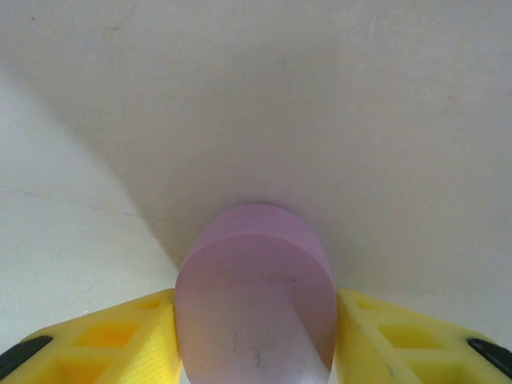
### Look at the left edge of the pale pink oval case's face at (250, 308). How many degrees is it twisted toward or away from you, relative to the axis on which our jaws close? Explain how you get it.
Normal (right, down, forward): (-0.01, 0.24, -0.97)
Line between the fingertips: (1.00, 0.01, 0.00)
Result: 0°

